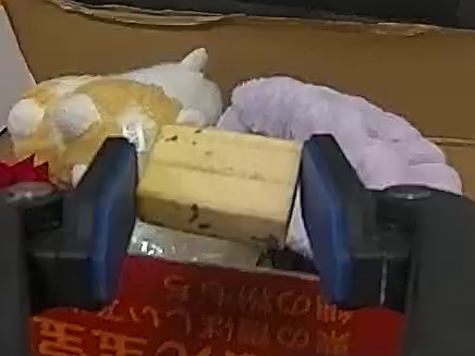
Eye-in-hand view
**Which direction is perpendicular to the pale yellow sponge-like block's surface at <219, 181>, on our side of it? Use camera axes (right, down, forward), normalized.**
x=0.03, y=-0.59, z=-0.80

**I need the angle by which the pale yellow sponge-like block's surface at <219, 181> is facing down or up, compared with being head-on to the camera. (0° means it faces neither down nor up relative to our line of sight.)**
Up by 36 degrees

